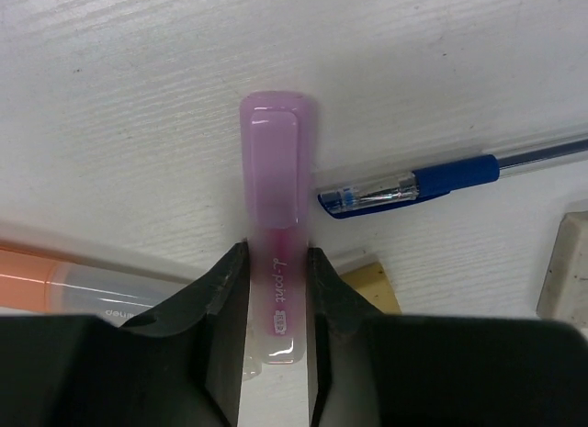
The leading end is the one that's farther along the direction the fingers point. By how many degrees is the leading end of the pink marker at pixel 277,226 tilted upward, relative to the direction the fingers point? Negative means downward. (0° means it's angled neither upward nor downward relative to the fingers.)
64
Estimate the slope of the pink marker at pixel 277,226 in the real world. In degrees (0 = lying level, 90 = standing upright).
1°.
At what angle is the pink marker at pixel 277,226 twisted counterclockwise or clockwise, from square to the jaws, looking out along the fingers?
0°.
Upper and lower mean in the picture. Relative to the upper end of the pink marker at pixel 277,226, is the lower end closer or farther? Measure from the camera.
Farther.
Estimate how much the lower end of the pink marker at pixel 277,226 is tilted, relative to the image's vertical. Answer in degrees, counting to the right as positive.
1
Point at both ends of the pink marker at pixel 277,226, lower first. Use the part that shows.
279,363 and 275,92
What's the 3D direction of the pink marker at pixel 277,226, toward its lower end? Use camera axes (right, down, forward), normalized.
(-0.01, 0.91, 0.42)
